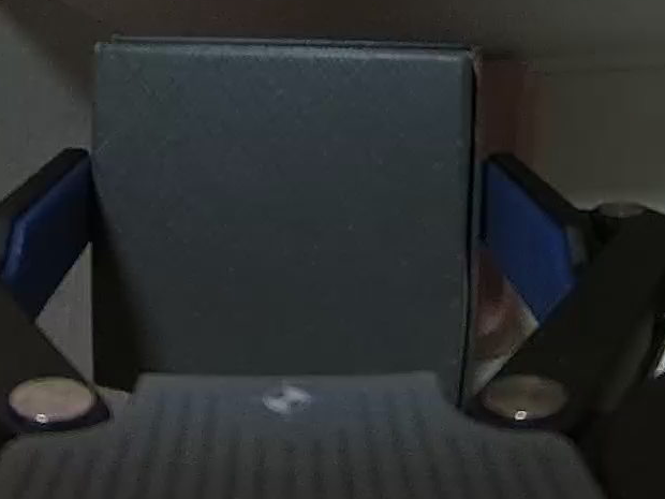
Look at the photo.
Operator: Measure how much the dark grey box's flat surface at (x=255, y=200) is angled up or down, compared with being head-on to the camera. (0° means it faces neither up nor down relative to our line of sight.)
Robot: down by 5 degrees
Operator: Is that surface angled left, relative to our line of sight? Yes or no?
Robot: yes
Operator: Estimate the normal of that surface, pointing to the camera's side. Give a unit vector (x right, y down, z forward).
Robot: [-0.07, 0.15, -0.99]
